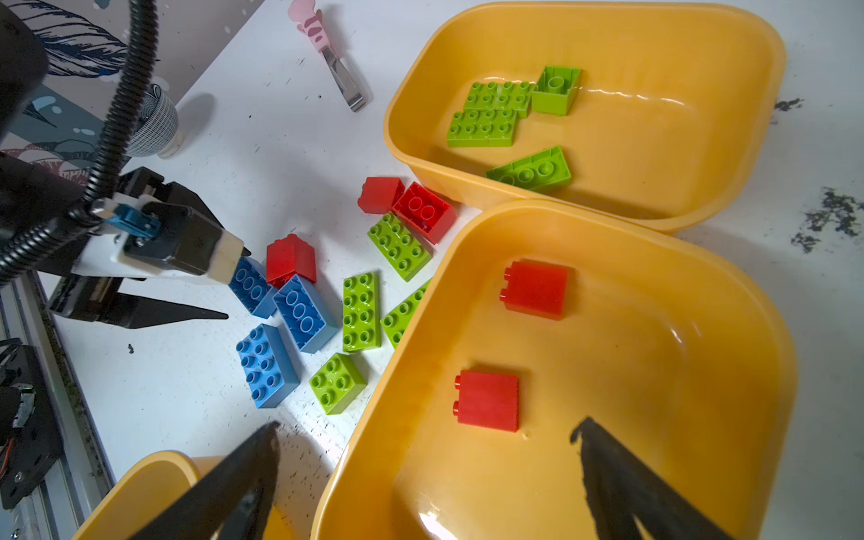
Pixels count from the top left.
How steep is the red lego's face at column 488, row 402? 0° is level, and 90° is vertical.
1°
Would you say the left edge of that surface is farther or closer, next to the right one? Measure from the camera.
farther
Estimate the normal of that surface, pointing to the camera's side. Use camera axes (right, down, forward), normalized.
[-0.31, -0.35, -0.89]
